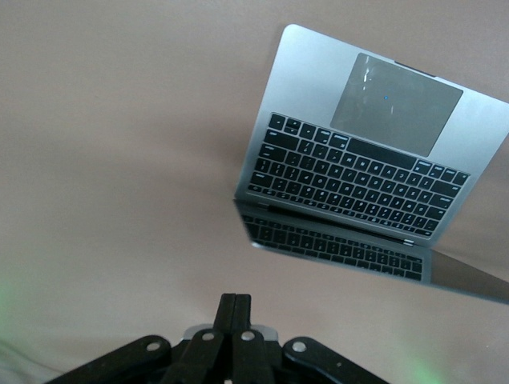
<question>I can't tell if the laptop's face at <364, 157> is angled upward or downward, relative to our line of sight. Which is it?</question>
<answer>down</answer>
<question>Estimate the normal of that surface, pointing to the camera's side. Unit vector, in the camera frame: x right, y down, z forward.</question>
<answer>(0.06, 0.42, -0.91)</answer>
